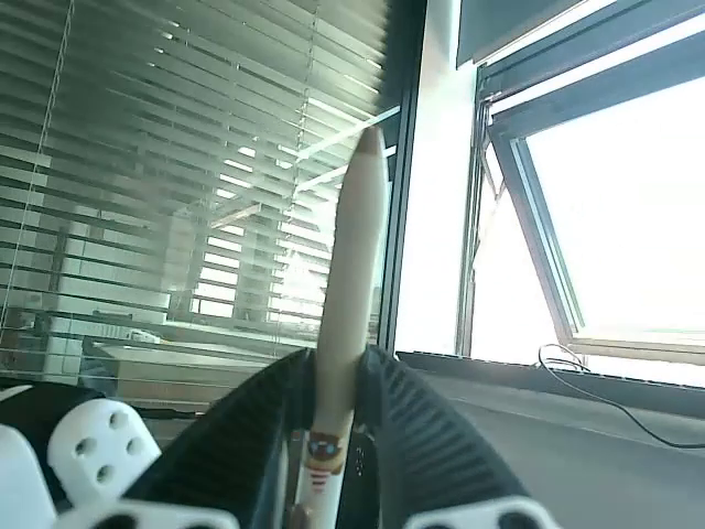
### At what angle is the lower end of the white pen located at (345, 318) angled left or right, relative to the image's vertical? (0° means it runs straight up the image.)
9 degrees left

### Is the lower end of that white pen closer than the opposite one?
No

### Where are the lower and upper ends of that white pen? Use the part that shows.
(313, 528) and (375, 127)

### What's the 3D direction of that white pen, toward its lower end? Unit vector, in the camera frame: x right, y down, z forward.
[-0.15, 0.98, 0.16]

